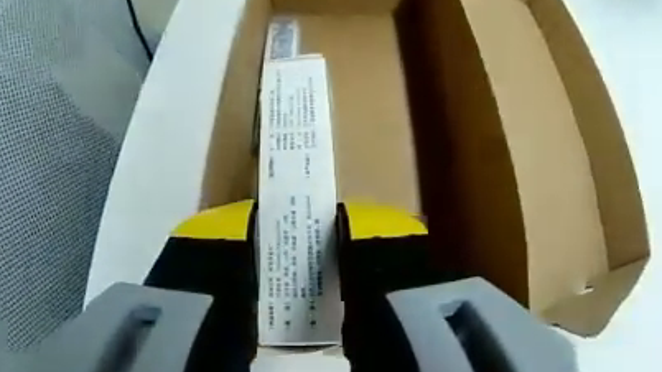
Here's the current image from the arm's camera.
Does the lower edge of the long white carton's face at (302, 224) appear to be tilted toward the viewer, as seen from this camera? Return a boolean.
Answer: true
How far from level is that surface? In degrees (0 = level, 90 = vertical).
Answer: 2 degrees
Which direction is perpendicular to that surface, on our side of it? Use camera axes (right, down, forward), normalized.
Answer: x=0.01, y=-0.33, z=-0.94
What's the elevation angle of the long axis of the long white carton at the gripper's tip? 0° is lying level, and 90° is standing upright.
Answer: 1 degree
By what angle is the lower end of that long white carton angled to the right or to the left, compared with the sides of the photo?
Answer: 2 degrees right
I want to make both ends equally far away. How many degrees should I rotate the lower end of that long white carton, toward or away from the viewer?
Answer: turn it 20 degrees away from the viewer
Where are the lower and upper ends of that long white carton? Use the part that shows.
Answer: (301, 346) and (292, 56)
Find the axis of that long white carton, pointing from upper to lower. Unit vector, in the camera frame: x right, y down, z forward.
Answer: x=0.08, y=0.94, z=-0.33
